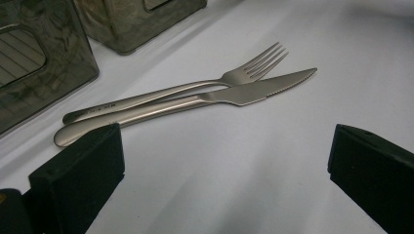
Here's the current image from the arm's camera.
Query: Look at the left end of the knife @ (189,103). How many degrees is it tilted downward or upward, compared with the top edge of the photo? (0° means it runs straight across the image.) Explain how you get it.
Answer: Ends: left (51,131); right (318,78)
Result: Down by 11 degrees
